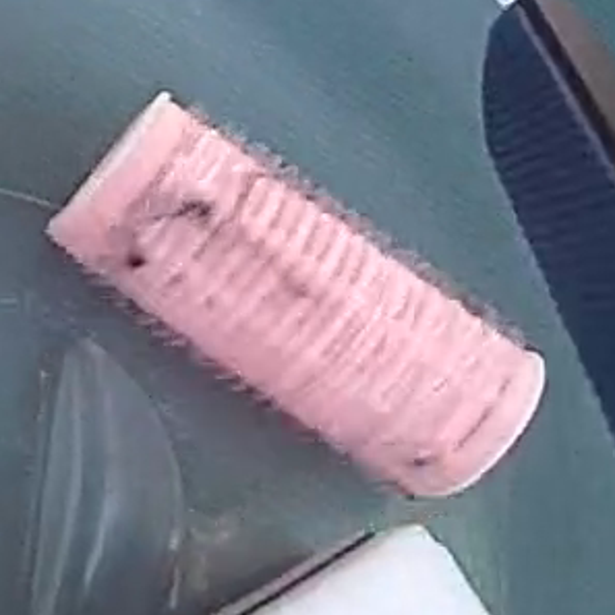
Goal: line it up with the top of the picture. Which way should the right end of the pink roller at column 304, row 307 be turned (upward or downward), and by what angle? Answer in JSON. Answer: {"turn": "up", "degrees": 38}
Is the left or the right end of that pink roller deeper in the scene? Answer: Right
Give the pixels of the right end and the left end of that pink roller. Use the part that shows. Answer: column 502, row 457 and column 111, row 148
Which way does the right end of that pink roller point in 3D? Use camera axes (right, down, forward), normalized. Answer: (0.76, 0.63, 0.16)
